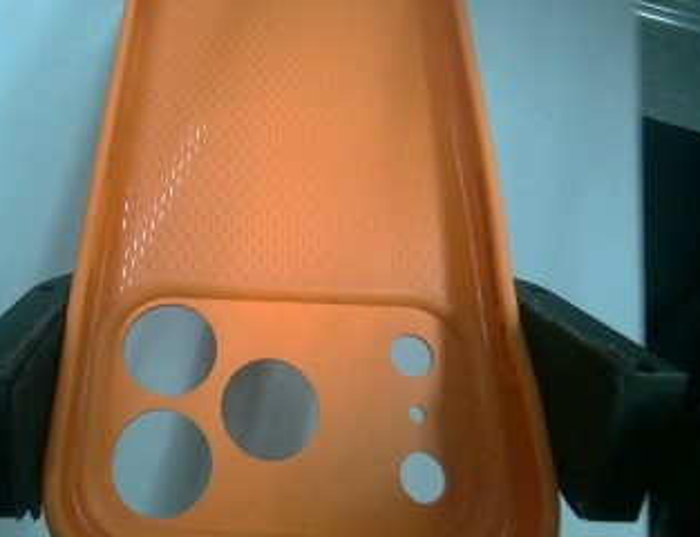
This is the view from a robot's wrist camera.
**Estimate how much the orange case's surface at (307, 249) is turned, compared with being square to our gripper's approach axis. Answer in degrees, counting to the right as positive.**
0

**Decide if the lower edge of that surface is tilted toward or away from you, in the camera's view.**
toward

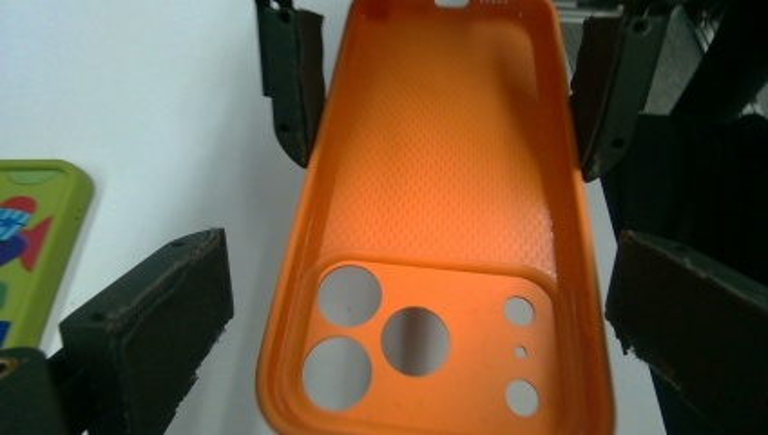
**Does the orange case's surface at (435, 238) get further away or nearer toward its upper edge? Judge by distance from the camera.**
further away

